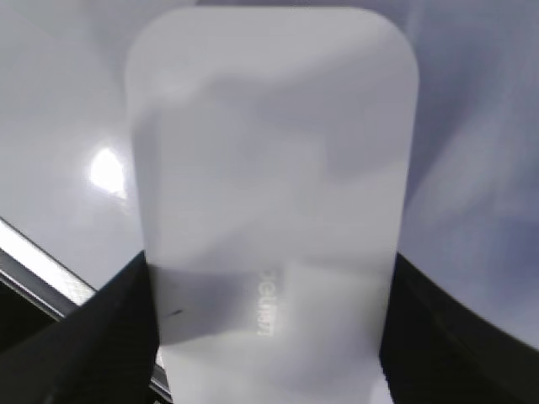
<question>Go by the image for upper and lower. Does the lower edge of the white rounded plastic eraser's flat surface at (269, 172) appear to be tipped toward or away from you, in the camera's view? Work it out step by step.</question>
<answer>Normal (right, down, forward): (-0.07, 0.37, -0.92)
Result: Away.</answer>
